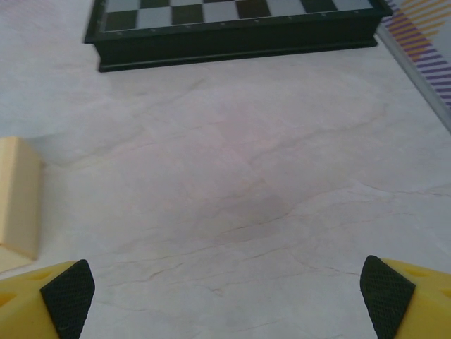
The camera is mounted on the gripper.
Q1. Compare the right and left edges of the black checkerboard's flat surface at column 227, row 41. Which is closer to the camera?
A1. Left.

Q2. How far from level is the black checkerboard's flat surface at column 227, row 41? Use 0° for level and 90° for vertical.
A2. 84°.

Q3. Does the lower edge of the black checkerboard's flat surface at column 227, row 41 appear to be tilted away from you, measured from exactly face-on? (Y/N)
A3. Y

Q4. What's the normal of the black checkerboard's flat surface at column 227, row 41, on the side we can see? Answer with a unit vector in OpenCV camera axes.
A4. (0.12, 0.80, -0.59)

